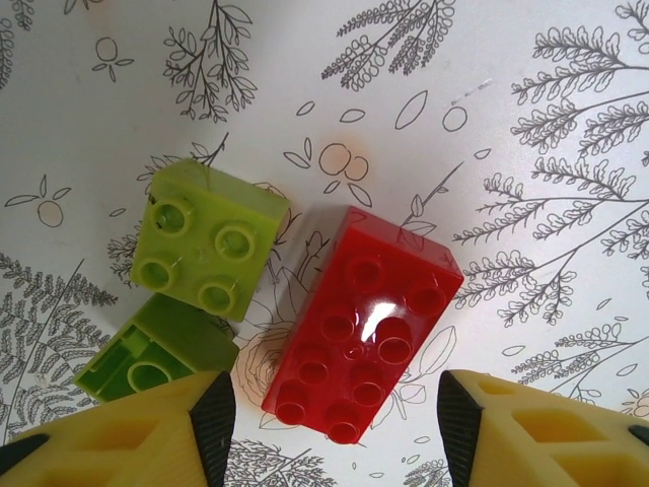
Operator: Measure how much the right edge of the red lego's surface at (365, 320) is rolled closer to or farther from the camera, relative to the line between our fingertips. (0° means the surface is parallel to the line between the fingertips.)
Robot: 5 degrees closer.
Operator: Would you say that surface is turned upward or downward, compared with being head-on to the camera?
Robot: Down.
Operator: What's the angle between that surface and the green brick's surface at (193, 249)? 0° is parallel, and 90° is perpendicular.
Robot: 2 degrees.
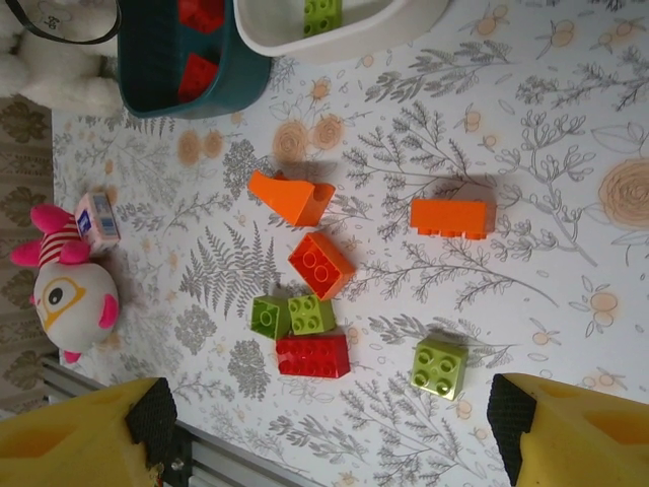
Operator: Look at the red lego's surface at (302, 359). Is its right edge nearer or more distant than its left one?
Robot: Nearer.
